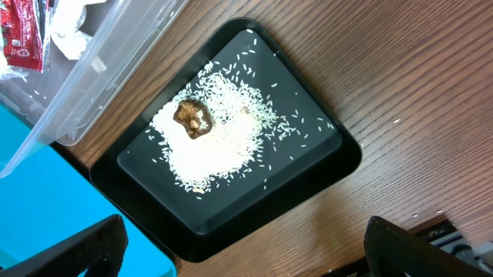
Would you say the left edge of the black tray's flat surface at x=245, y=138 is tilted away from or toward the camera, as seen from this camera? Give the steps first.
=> Normal (right, down, forward): [-0.13, 0.40, -0.91]
Result: away from the camera
